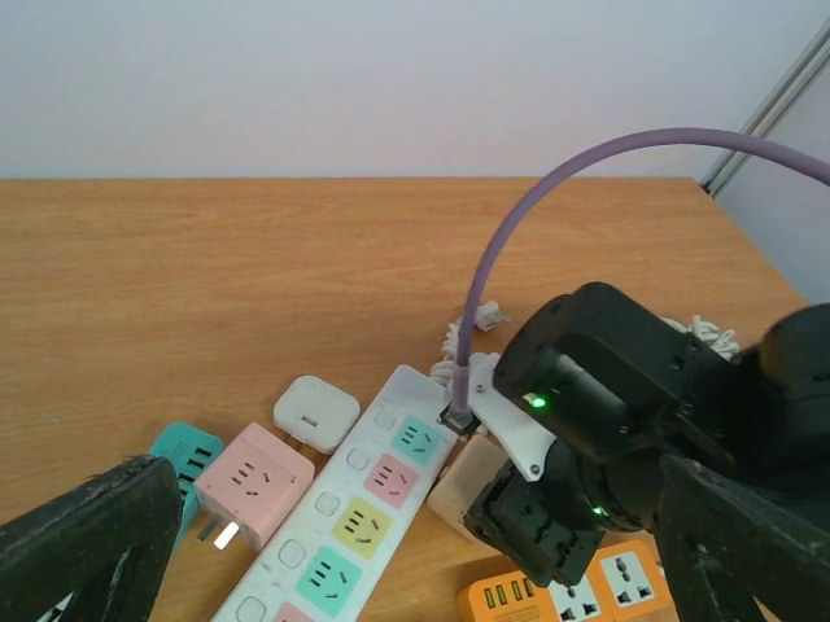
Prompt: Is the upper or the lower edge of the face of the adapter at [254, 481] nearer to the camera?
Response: lower

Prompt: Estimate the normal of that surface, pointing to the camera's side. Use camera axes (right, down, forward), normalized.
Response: x=0.19, y=-0.62, z=-0.76

